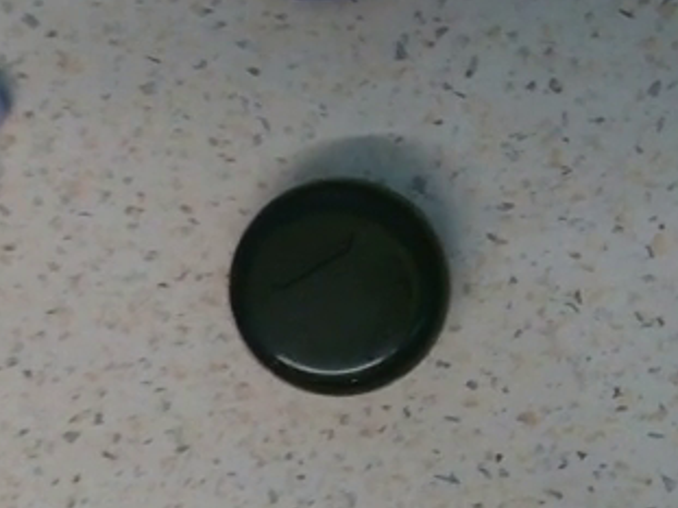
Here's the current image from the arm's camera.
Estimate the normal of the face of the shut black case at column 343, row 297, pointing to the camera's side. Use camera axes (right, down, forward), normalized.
[-0.17, 0.00, -0.99]
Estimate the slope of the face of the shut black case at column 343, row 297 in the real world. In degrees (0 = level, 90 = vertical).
1°.
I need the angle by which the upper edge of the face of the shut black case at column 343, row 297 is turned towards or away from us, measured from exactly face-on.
Towards us by 3°.
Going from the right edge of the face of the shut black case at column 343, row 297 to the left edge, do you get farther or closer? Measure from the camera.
Farther.
